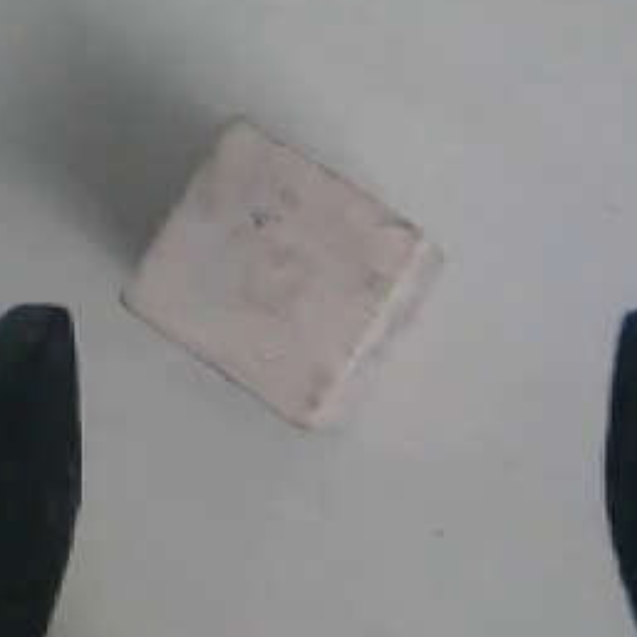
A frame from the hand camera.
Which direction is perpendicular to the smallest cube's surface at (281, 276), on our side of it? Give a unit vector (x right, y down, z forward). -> [-0.18, -0.05, -0.98]
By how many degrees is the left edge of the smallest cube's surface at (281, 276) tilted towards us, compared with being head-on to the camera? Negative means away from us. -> -12
